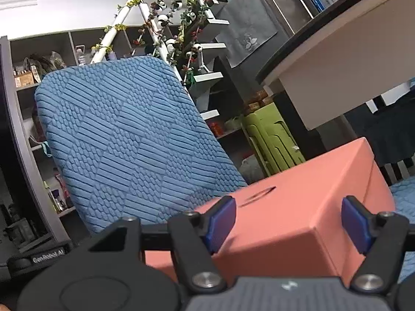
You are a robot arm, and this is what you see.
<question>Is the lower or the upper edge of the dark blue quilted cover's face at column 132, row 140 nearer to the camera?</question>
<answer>lower</answer>
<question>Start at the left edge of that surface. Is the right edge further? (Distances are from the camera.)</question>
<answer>yes</answer>
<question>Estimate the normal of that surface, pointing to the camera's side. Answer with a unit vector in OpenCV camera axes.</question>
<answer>(0.52, -0.45, -0.72)</answer>
